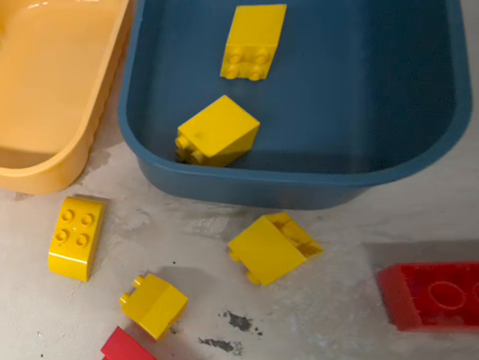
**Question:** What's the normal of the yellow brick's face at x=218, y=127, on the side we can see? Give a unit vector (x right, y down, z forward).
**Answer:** x=0.16, y=-0.41, z=-0.90

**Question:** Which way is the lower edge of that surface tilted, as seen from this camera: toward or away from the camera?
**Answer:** toward the camera

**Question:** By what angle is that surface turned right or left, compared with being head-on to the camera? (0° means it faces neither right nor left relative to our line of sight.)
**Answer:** 7 deg right

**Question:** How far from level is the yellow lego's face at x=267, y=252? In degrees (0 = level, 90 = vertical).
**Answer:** 41 deg

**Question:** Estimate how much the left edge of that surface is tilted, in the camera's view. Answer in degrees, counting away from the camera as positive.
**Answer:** 20

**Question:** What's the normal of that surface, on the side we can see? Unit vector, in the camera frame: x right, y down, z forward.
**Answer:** x=-0.38, y=0.02, z=-0.92

